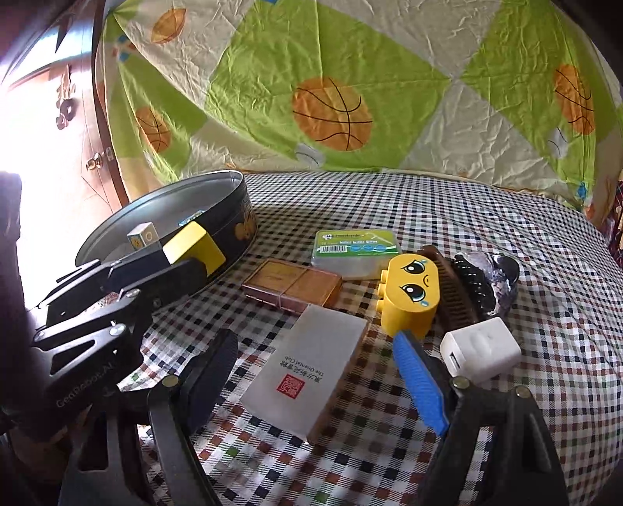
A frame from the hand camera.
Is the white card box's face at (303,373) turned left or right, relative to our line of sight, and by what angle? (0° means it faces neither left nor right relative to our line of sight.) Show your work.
Normal (right, down, forward): x=-0.08, y=-0.81, z=-0.58
Result: 7° left
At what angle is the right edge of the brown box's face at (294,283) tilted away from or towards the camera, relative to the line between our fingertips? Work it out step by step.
Normal (right, down, forward): x=-0.10, y=-0.84, z=-0.54
Line between the fingertips: x=1.00, y=0.00, z=-0.01
Result: 6° towards the camera
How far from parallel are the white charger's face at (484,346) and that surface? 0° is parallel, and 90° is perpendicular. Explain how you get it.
Normal (right, down, forward): x=-0.11, y=-0.83, z=-0.55
Other normal: x=-0.10, y=-0.84, z=-0.54
Result: 1°
